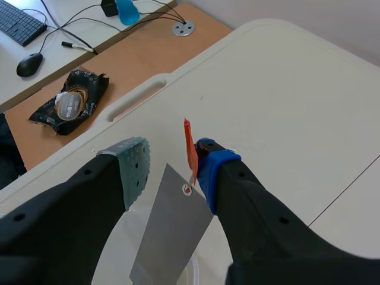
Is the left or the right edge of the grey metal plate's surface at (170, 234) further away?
The left edge.
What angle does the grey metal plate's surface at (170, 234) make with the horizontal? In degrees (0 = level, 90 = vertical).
50°.
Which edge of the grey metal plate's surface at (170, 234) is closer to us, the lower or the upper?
The upper edge.
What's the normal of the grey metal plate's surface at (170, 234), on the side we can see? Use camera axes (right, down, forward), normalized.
[-0.60, 0.25, -0.76]
